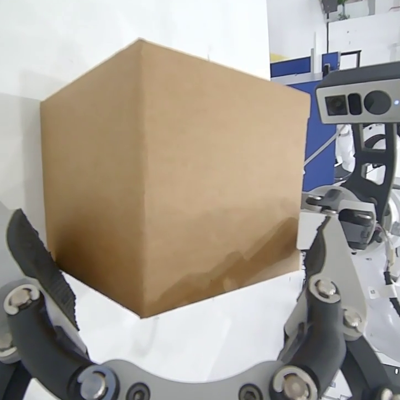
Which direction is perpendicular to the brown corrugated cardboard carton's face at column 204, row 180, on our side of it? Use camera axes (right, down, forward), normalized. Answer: [0.61, 0.14, -0.78]
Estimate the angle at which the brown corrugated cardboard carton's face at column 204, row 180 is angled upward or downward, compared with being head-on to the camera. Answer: 6° down.
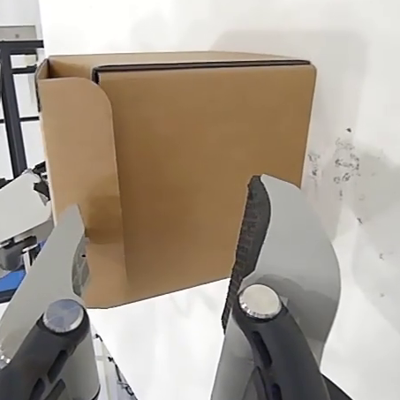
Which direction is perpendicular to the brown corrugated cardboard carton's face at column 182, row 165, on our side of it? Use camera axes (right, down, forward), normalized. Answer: [0.44, 0.40, -0.81]
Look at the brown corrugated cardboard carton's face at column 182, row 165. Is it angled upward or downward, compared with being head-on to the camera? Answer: Down.
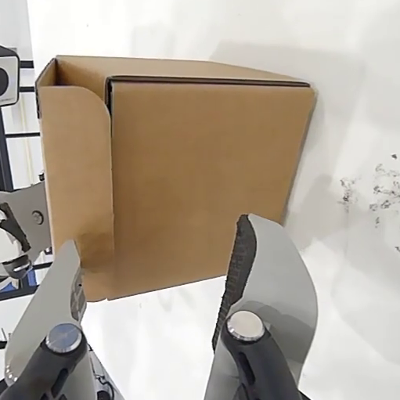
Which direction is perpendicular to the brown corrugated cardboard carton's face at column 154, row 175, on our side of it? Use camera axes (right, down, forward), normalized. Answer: [0.42, 0.43, -0.80]
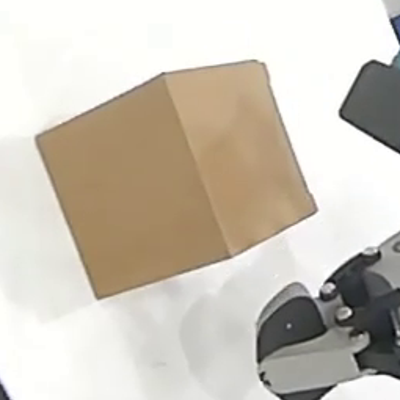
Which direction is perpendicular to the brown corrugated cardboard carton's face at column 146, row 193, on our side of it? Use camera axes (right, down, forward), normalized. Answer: [-0.52, 0.20, -0.83]
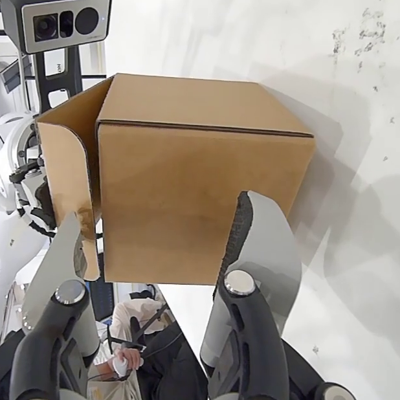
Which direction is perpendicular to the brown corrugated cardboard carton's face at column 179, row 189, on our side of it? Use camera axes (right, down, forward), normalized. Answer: [0.10, 0.51, -0.85]
